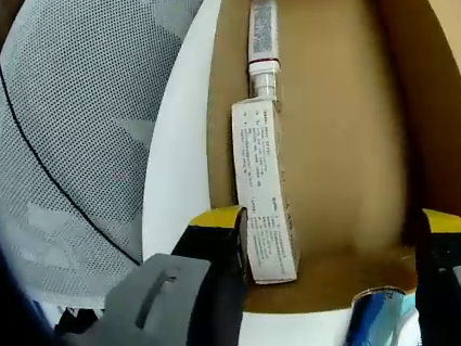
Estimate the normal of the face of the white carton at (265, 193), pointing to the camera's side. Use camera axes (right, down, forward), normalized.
[-0.31, -0.05, -0.95]

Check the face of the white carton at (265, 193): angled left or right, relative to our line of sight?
left

